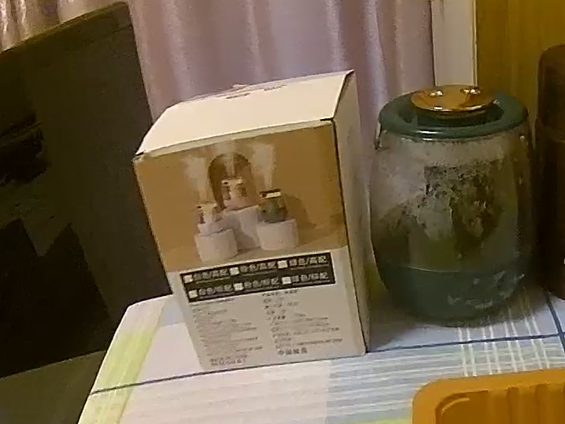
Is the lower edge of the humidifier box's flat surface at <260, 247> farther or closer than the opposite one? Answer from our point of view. Farther.
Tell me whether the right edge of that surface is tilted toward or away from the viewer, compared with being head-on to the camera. Toward the viewer.
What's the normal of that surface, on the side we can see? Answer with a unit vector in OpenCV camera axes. (-0.17, 0.44, -0.88)
